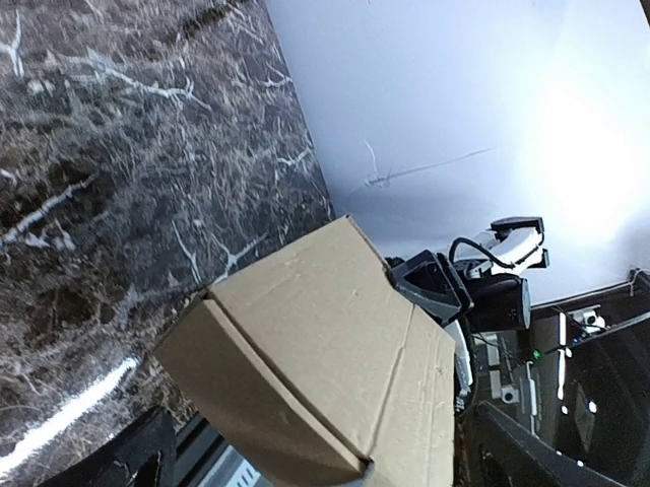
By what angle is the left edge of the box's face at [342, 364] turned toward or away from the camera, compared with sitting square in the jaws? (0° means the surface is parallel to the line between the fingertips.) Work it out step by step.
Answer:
Normal (right, down, forward): [0.65, -0.65, -0.40]
Line between the fingertips: [1.00, -0.02, 0.01]
Result: 41 degrees toward
